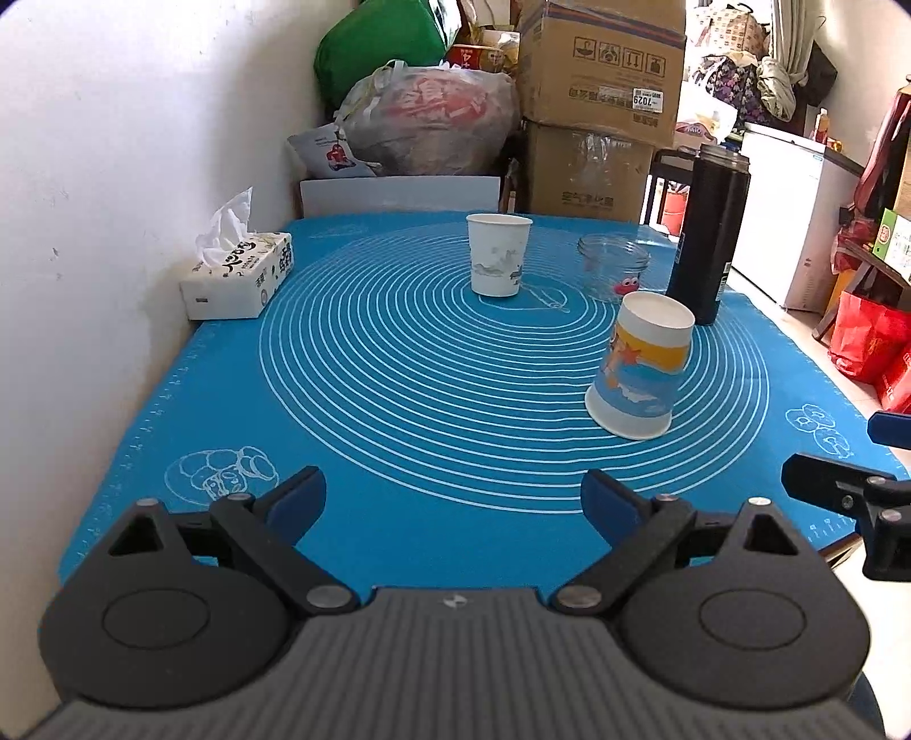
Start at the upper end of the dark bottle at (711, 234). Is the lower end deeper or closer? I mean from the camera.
deeper
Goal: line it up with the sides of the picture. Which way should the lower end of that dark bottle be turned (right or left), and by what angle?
turn it 12° right
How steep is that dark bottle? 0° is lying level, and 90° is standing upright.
87°
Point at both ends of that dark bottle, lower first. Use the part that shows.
(688, 320) and (726, 147)
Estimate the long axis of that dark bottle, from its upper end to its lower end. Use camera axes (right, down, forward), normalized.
x=-0.04, y=0.84, z=0.54
